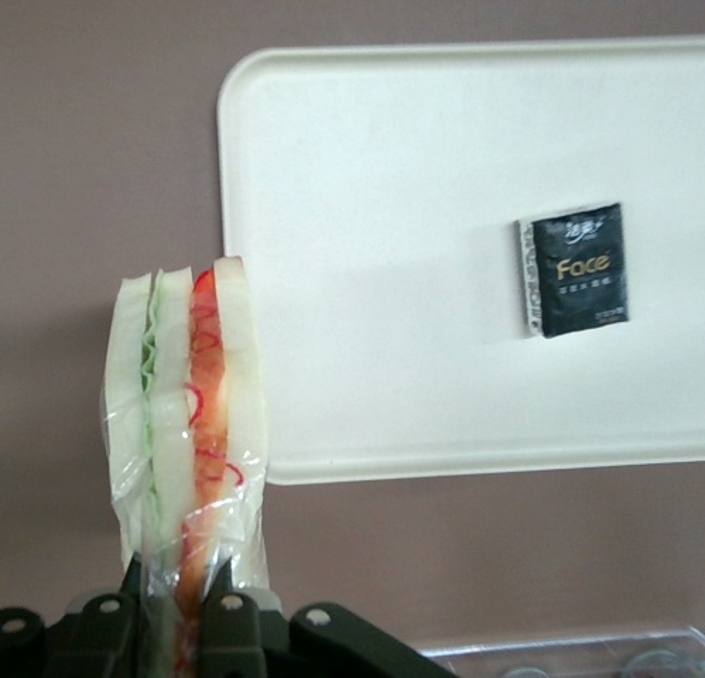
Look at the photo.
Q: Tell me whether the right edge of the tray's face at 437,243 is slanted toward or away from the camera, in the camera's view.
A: away from the camera
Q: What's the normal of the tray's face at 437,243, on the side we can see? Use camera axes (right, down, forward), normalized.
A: (0.21, 0.19, -0.96)
